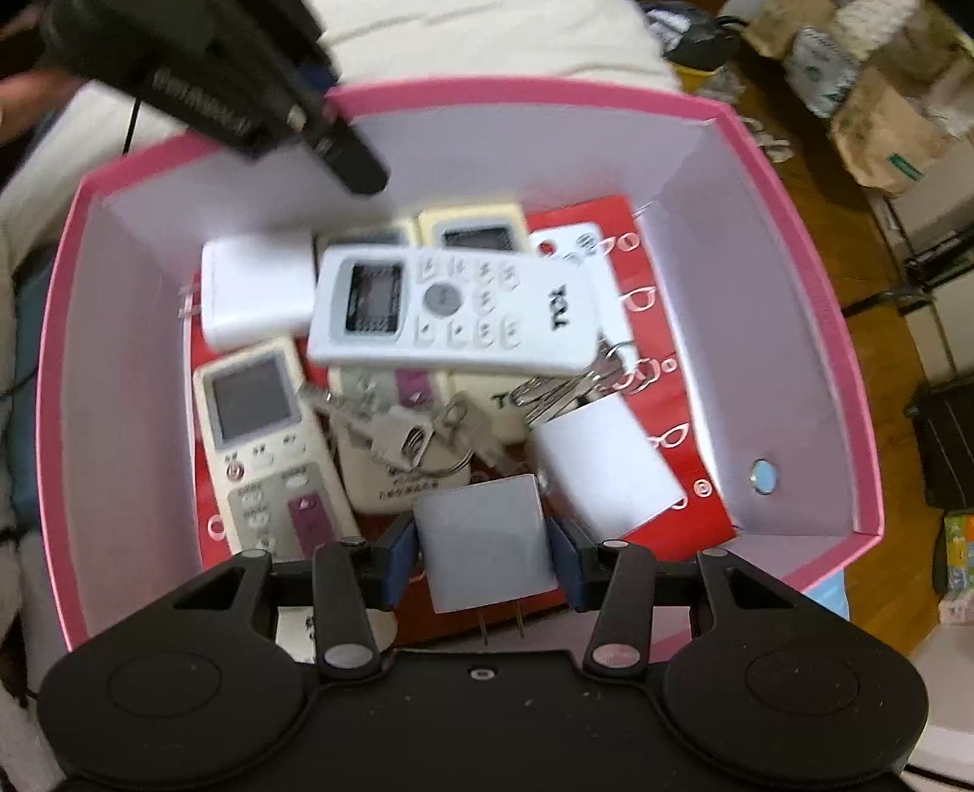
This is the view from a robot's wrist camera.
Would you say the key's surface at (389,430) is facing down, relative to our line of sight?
nope

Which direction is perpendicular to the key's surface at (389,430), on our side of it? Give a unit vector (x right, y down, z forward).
(0.22, -0.31, -0.93)

